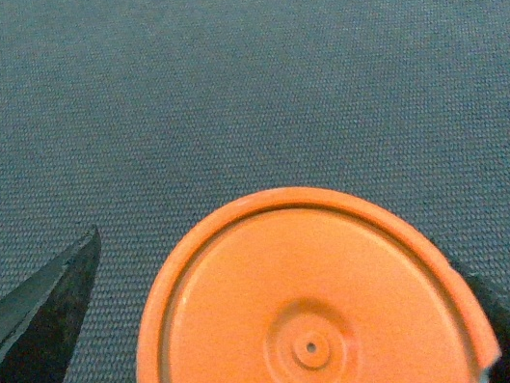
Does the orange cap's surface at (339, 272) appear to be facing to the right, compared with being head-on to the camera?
Yes
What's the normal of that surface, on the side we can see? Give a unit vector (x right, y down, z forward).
(0.07, -0.31, -0.95)
